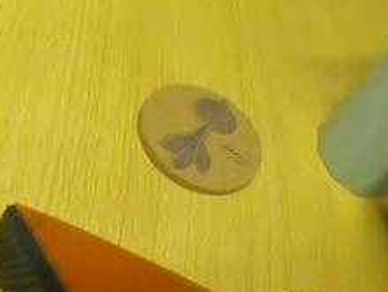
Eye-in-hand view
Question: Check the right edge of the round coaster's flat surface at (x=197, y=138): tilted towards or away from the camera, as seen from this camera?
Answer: Away.

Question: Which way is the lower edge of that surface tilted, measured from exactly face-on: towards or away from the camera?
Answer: Towards.

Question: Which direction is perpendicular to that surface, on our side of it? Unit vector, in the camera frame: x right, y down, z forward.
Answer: (0.50, -0.57, -0.65)

